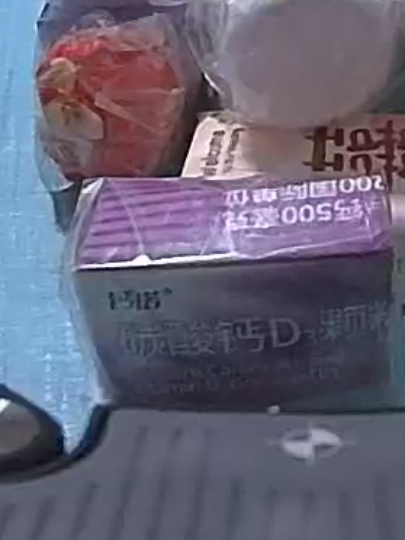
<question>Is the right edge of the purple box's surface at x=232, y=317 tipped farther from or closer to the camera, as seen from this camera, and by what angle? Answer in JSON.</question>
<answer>{"direction": "closer", "degrees": 1}</answer>
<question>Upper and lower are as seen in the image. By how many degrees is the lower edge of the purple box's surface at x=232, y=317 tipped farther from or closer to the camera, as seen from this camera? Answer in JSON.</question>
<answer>{"direction": "farther", "degrees": 39}</answer>
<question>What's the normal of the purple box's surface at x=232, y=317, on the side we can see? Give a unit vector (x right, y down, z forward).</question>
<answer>(-0.04, 0.60, -0.80)</answer>
